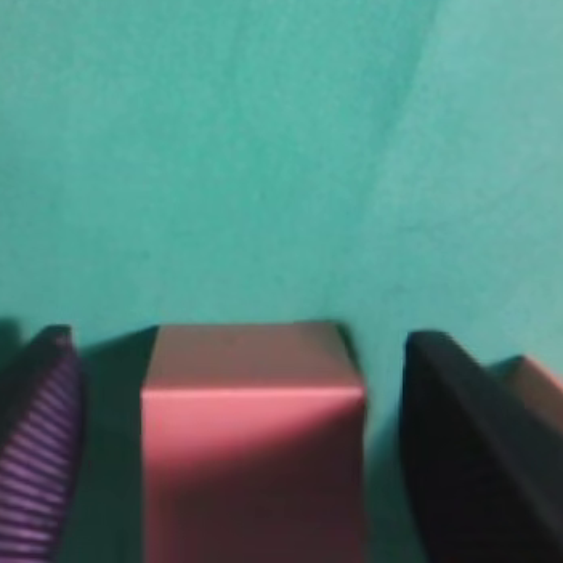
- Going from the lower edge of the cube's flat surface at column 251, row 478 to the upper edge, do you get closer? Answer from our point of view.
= Yes.
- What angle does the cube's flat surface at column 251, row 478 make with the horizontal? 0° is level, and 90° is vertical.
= 2 deg.
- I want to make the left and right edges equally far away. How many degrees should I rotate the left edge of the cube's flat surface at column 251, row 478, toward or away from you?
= Turn it away from me by 1 deg.
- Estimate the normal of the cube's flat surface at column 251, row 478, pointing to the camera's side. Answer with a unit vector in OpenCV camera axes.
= [0.05, 0.24, -0.97]
